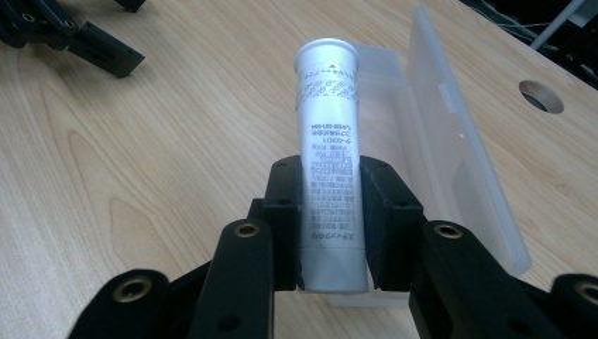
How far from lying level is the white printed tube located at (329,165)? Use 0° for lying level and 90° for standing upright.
15 degrees
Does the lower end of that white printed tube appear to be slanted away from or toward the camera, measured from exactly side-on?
toward
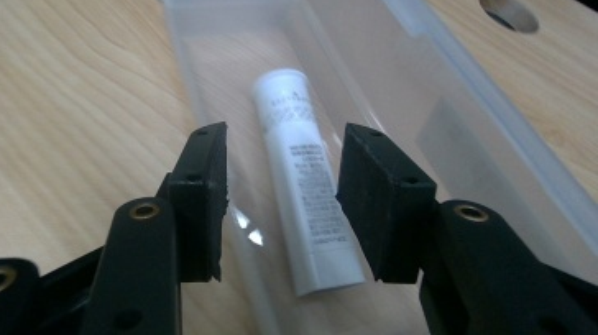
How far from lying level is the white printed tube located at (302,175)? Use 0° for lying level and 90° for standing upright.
2 degrees
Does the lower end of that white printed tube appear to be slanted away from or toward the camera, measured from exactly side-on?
toward
